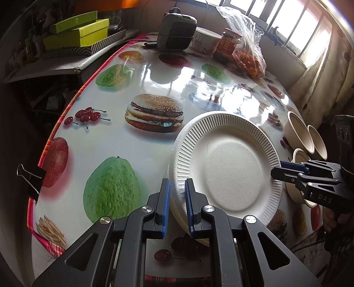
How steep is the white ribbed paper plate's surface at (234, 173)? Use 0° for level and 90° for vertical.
4 degrees.

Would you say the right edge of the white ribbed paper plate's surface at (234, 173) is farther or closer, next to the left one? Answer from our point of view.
Farther.

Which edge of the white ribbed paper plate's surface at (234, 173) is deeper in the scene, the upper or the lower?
Upper.

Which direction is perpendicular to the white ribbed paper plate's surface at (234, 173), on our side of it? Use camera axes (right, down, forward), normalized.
(0.21, -0.43, -0.88)

